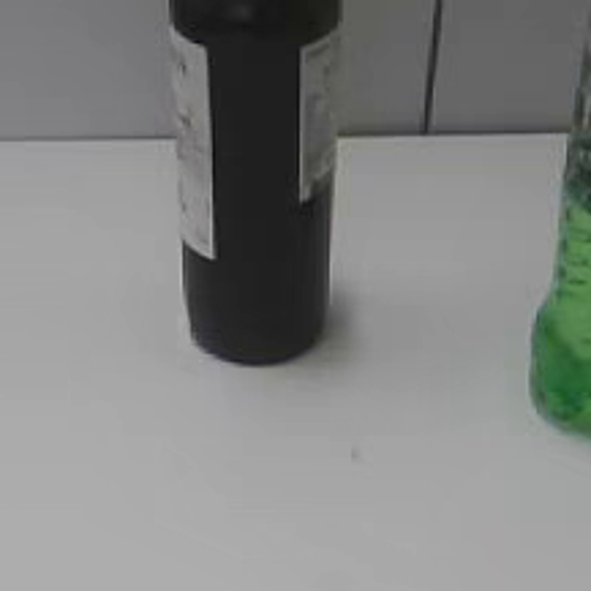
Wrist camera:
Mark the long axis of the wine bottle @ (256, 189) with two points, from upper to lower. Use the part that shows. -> (261, 0) and (252, 363)
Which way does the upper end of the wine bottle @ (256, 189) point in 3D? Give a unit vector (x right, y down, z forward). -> x=0.04, y=-0.85, z=-0.52
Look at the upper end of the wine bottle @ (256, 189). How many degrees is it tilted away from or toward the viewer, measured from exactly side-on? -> Toward by 28 degrees
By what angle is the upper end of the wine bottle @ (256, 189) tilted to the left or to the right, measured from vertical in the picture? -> Right by 1 degree
